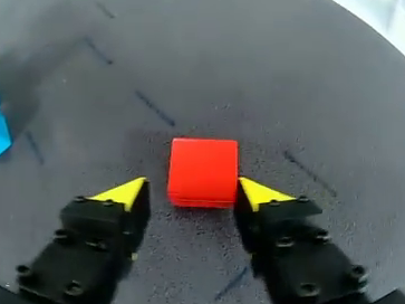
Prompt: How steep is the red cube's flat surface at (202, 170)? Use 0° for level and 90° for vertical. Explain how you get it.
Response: Normal (right, down, forward): [0.02, -0.26, -0.96]
Up: [0.00, -0.29, -0.96]
Result: 2°

